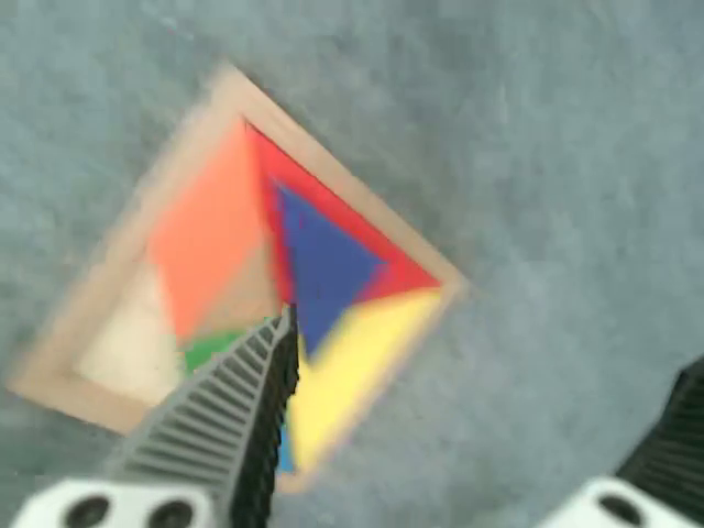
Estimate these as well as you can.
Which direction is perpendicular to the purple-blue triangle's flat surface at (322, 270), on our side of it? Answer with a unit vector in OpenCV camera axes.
[0.38, 0.31, -0.87]

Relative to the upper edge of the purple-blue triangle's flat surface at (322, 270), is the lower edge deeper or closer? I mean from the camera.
deeper

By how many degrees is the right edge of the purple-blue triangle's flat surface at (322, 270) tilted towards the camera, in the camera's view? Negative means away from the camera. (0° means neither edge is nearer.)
-20

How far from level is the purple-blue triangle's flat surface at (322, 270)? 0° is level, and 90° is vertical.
0°

